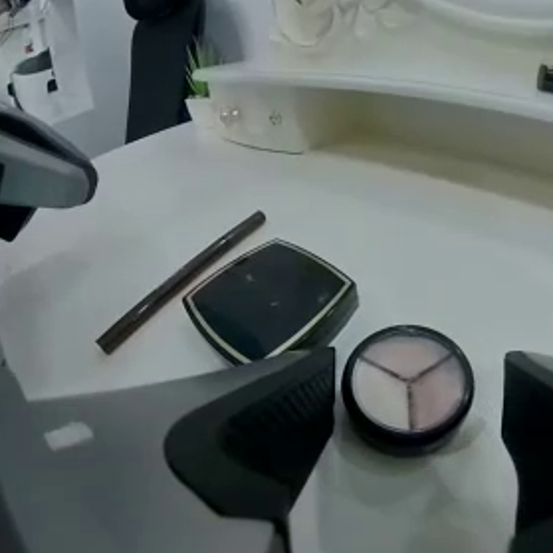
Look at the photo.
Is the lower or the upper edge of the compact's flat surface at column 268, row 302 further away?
upper
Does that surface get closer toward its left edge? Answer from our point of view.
no
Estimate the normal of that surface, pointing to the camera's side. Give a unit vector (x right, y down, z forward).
(-0.23, -0.71, -0.67)
